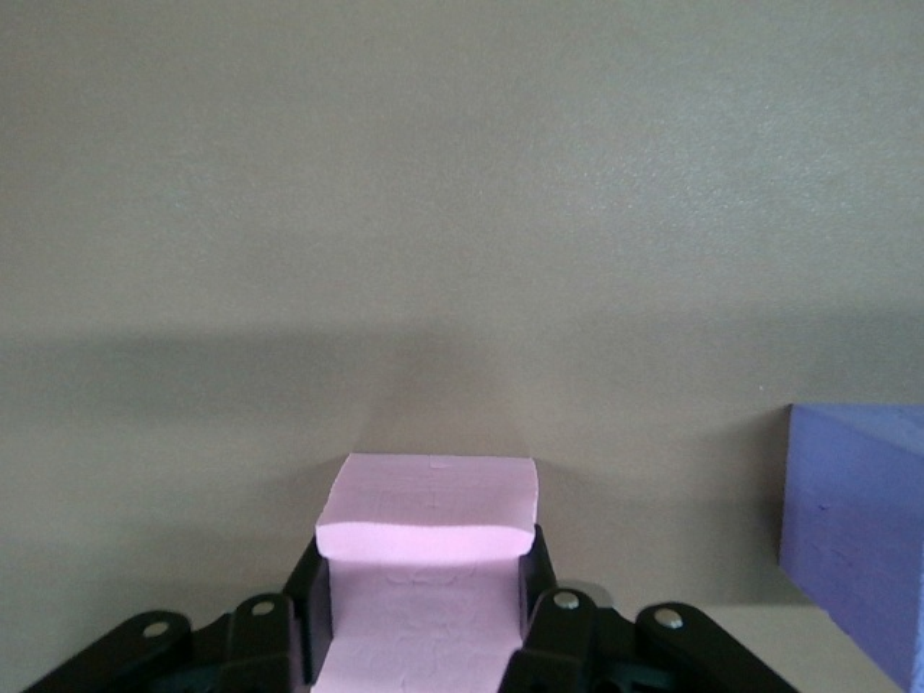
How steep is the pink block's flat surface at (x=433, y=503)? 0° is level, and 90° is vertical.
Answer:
89°
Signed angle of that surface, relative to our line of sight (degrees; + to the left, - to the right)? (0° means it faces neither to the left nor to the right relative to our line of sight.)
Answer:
-2
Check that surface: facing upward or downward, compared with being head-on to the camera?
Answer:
up
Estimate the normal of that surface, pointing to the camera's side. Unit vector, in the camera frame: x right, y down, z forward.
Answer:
(0.03, -0.99, -0.12)
